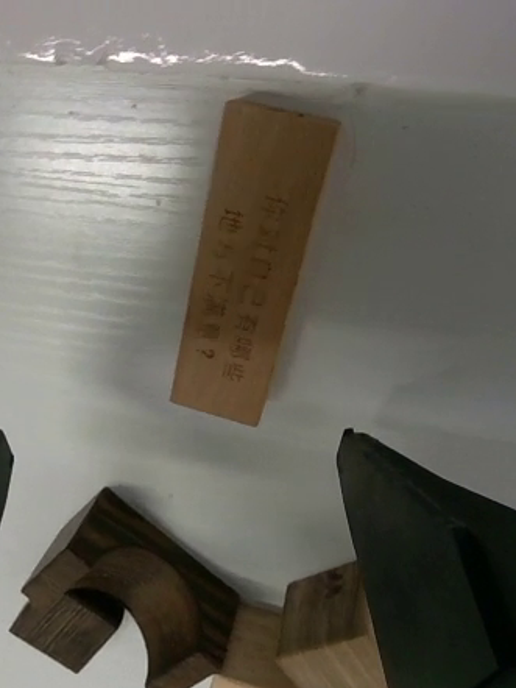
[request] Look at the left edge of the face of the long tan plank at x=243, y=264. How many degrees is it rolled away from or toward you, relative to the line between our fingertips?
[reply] 14 degrees away from me
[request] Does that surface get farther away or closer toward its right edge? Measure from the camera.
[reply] closer
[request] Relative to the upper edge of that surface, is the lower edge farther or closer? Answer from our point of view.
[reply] farther
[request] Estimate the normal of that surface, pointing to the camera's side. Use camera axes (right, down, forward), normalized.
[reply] (-0.16, 0.38, -0.91)
